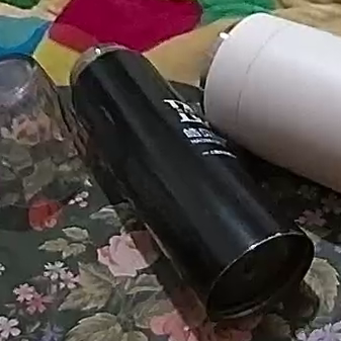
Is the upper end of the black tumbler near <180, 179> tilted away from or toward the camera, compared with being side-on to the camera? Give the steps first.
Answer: Ends: upper <92, 47>; lower <270, 308>
Axis, lower to upper (right, down, forward): [-0.42, -0.63, 0.66]
Result: away
